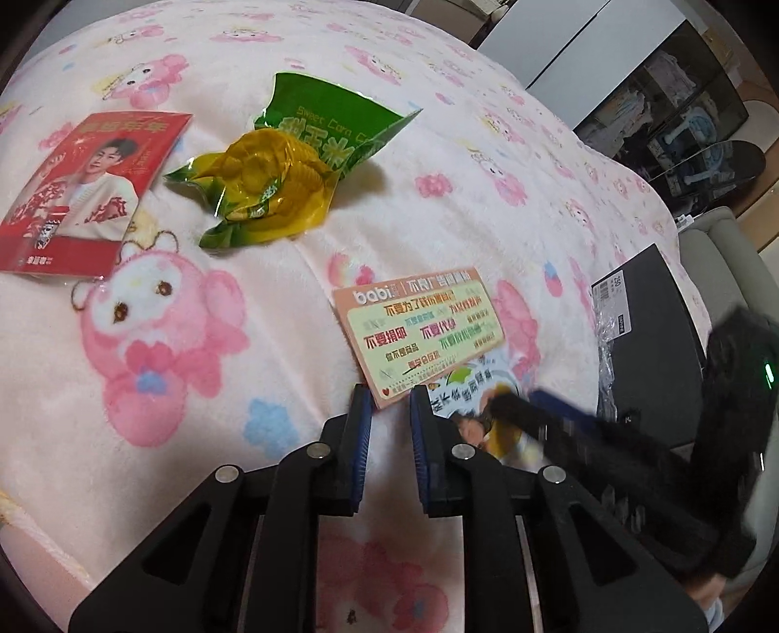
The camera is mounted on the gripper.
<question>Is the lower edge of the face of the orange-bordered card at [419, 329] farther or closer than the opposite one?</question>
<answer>Closer.</answer>
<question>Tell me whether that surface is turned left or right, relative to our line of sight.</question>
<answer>Right.</answer>
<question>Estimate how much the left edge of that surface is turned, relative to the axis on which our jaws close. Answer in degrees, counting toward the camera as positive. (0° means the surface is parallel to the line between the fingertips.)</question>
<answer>25</answer>
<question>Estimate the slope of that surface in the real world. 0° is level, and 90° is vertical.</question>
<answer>1 degree.</answer>
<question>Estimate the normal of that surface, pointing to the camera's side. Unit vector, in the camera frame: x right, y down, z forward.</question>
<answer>x=0.44, y=-0.41, z=-0.80</answer>
